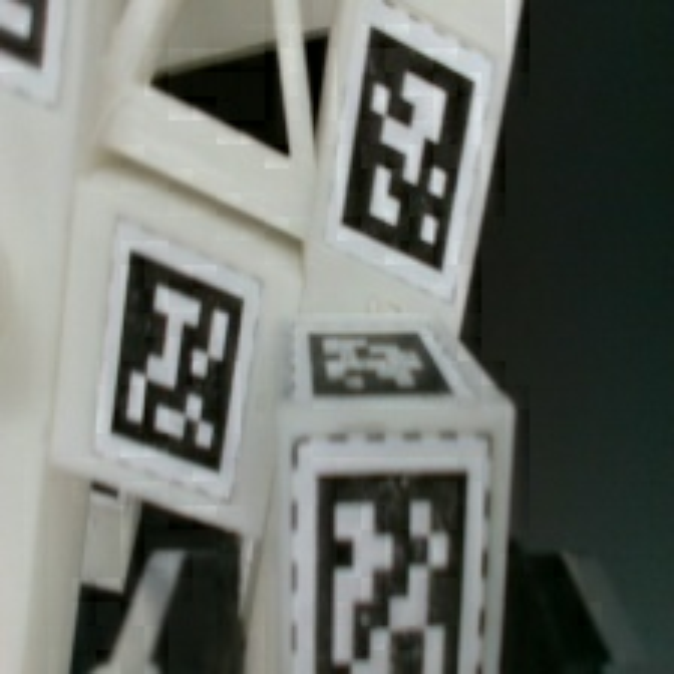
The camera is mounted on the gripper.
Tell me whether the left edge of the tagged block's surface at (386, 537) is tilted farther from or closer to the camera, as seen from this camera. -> Closer
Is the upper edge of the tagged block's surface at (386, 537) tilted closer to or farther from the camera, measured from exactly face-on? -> Closer
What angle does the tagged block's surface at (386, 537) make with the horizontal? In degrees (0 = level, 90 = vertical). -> 4°
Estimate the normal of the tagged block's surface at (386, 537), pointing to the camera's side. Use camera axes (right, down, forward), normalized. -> x=0.11, y=0.23, z=-0.97
